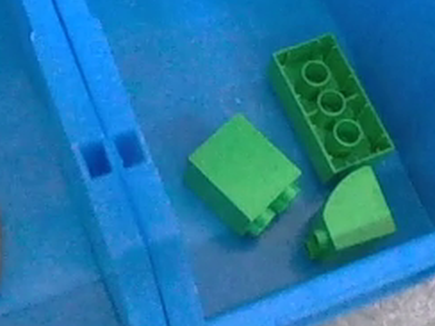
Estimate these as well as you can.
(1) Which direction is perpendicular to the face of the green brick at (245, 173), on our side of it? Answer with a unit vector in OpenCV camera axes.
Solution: [0.10, -0.30, -0.95]
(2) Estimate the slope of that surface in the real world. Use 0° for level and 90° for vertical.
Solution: 2 deg
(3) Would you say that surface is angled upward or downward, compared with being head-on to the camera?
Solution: up
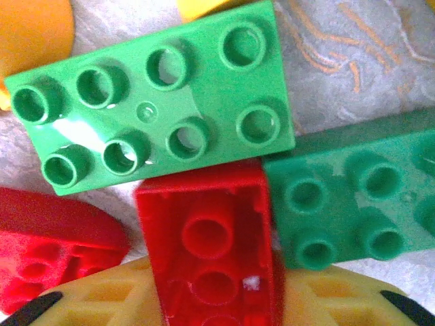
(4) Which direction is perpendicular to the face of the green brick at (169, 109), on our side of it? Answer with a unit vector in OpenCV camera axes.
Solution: [-0.10, 0.31, -0.95]
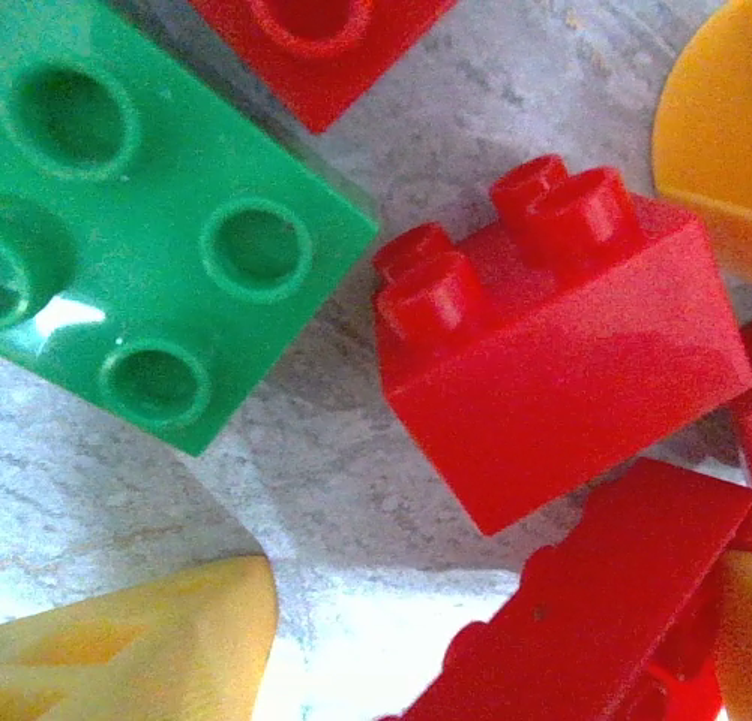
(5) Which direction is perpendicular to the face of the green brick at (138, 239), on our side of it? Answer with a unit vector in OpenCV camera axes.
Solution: [0.06, 0.38, -0.92]
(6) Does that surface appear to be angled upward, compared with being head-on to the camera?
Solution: no
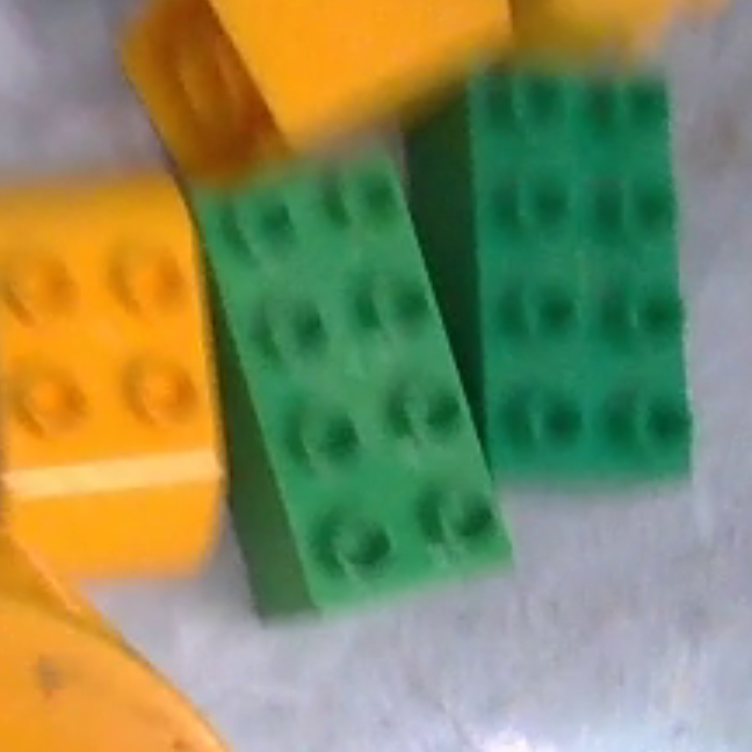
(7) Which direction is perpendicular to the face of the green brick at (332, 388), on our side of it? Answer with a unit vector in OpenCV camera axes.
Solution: [0.43, -0.23, -0.87]
